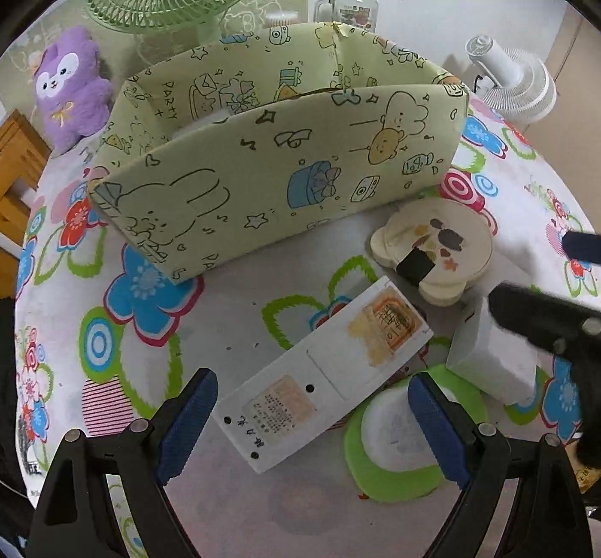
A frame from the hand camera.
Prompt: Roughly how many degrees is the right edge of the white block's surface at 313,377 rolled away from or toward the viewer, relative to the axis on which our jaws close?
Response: Toward by 1°

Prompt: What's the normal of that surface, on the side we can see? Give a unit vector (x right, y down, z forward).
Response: [-0.03, -0.35, -0.94]

